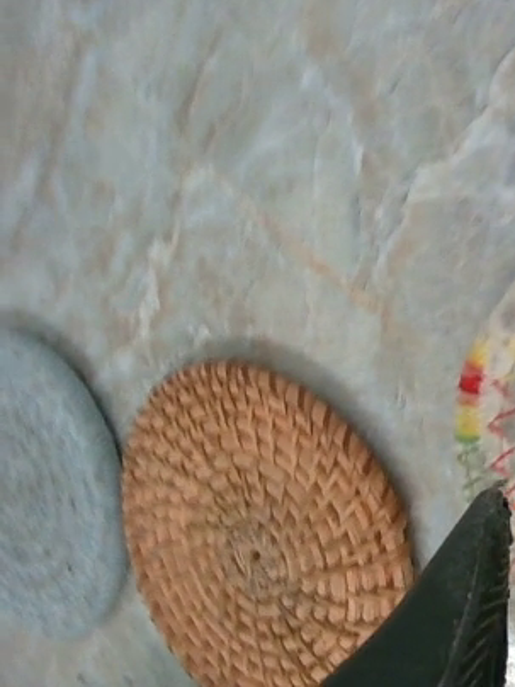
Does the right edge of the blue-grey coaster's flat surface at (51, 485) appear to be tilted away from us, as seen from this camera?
nope

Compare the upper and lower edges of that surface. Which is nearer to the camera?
upper

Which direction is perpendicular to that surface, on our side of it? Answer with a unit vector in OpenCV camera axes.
x=-0.73, y=0.20, z=-0.66

